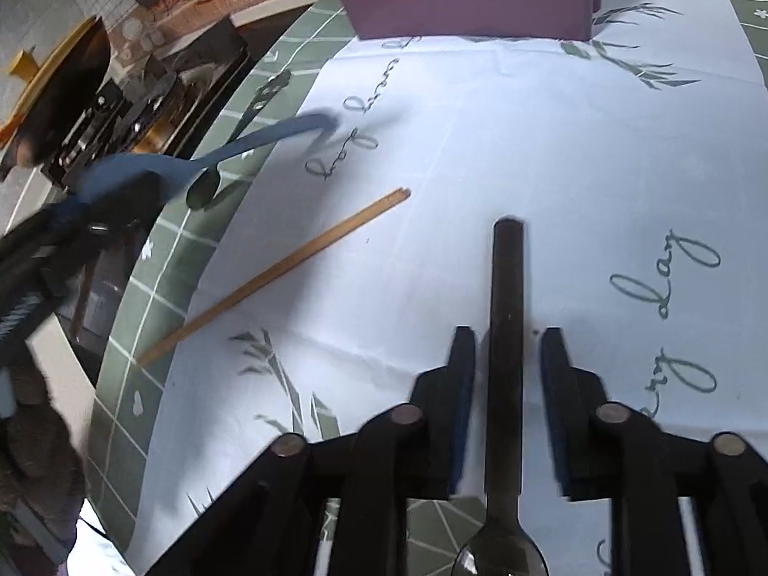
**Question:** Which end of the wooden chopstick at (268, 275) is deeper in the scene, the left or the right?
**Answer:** left

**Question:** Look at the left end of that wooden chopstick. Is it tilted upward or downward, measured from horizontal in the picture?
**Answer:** down

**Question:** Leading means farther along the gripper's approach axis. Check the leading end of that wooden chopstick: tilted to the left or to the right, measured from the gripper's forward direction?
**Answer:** right

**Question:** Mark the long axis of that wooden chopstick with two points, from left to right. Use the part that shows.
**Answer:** (137, 367) and (410, 191)

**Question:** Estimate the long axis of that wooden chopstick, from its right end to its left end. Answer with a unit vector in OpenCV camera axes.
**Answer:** x=-0.86, y=0.48, z=0.19

